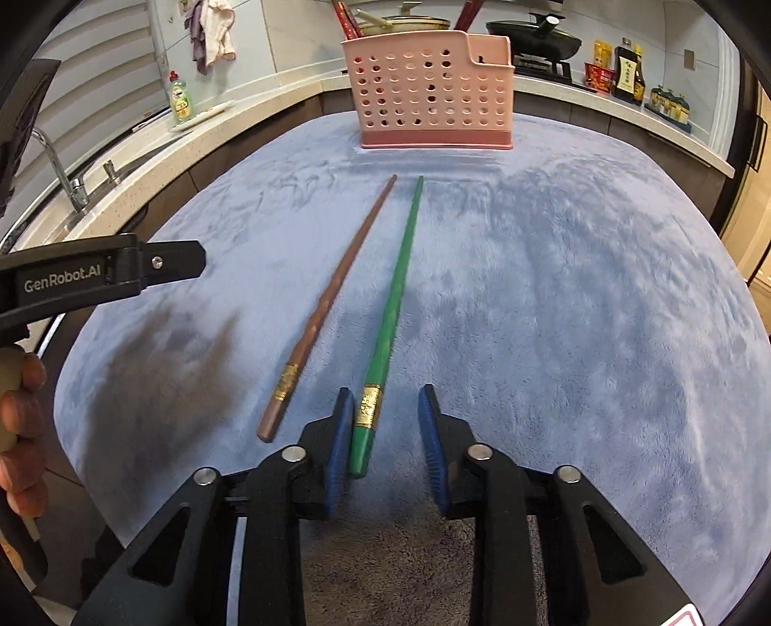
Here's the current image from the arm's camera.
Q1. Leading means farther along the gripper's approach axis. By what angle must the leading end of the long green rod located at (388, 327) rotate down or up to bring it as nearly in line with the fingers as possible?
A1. Turn it down by 38°.

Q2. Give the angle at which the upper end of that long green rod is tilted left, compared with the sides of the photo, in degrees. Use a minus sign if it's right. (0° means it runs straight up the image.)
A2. -13

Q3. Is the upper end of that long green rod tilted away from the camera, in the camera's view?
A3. Yes.

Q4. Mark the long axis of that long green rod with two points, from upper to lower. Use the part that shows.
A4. (421, 176) and (354, 477)

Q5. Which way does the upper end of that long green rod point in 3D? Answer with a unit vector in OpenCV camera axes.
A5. (0.18, -0.76, 0.62)

